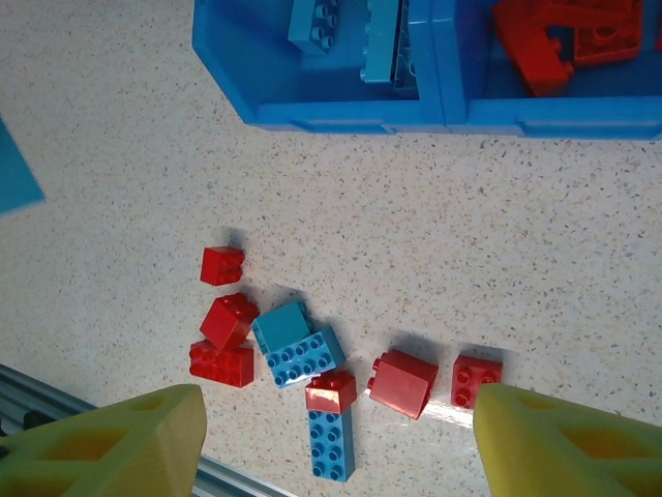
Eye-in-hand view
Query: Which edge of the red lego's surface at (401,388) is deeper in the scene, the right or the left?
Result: Left.
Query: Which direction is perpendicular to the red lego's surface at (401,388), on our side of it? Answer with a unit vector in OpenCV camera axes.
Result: x=-0.45, y=0.04, z=-0.89
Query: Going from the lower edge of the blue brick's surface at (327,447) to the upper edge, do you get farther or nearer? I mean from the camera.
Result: Nearer.
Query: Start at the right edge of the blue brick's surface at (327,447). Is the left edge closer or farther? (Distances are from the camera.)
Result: Farther.
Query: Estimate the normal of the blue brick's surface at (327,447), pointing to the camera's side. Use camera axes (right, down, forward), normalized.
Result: x=-0.40, y=0.07, z=-0.91
